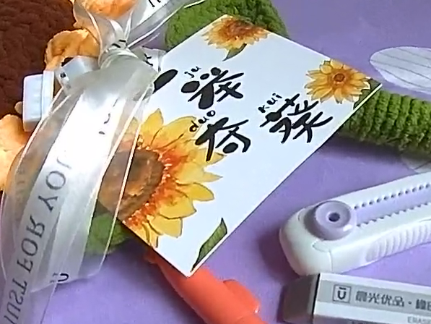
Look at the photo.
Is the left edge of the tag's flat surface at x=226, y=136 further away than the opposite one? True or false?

True

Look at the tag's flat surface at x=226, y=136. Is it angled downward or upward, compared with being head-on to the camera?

Up

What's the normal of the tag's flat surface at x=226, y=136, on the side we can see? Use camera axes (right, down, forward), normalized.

[-0.14, -0.61, -0.78]

